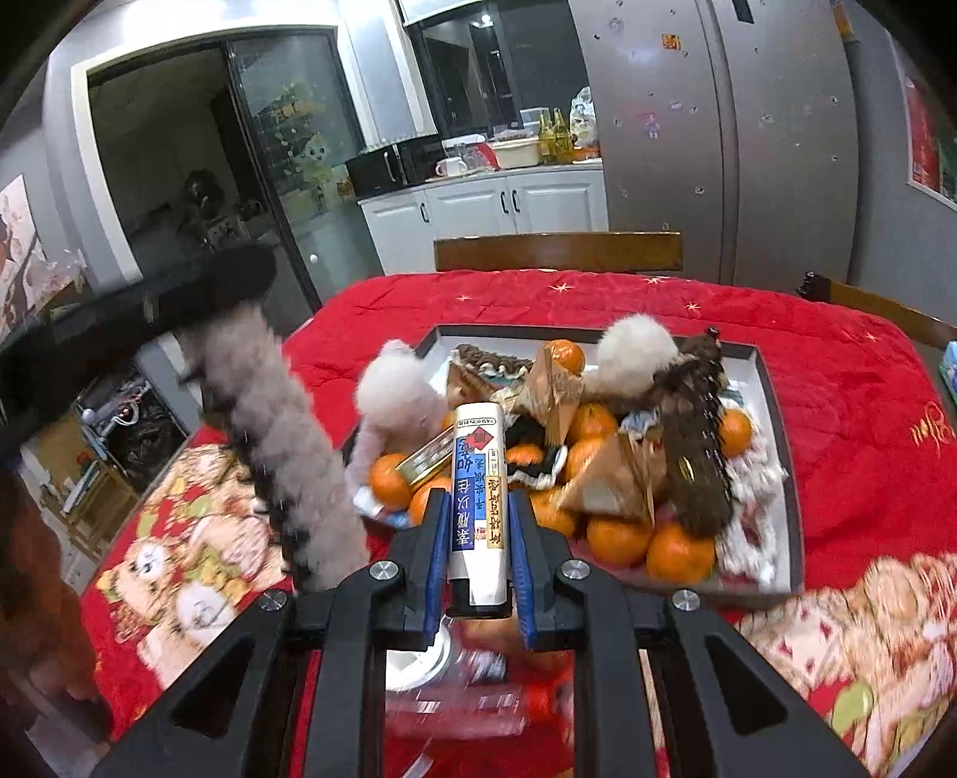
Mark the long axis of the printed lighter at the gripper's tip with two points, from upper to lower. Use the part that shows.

(481, 402) and (480, 618)

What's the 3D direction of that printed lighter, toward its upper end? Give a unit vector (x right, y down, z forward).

[0.01, -0.74, 0.67]

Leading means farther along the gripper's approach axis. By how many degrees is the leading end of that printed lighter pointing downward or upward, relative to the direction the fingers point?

36° up

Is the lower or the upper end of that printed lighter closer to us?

lower

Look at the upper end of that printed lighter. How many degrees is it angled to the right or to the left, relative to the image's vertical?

0°

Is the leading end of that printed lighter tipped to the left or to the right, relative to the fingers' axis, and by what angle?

1° right

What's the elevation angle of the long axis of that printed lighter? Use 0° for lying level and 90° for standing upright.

8°

